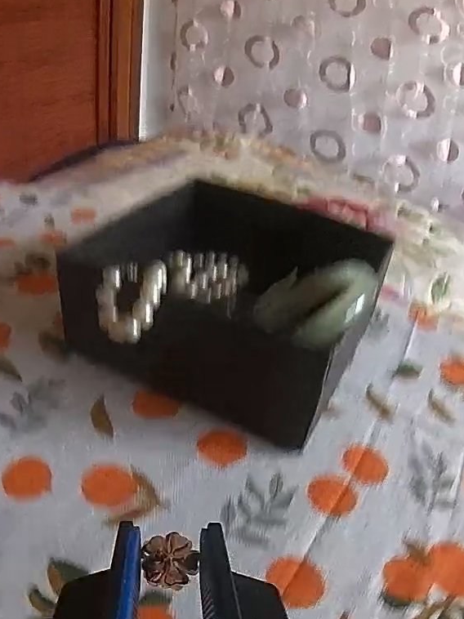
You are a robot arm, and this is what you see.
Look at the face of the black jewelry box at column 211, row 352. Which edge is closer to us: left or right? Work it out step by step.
Normal (right, down, forward): [-0.45, 0.47, -0.76]
Result: the right edge
